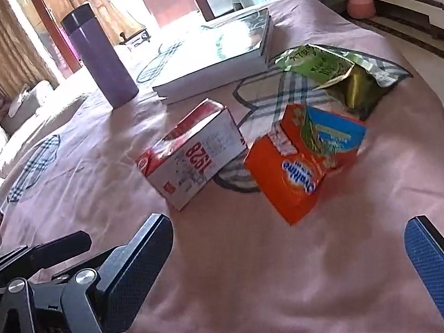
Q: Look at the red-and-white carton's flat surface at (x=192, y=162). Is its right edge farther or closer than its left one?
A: farther
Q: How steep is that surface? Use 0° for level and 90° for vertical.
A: 89 degrees
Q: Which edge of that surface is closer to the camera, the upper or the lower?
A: upper
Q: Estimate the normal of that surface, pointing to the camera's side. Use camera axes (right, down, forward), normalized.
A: (0.49, 0.37, -0.79)
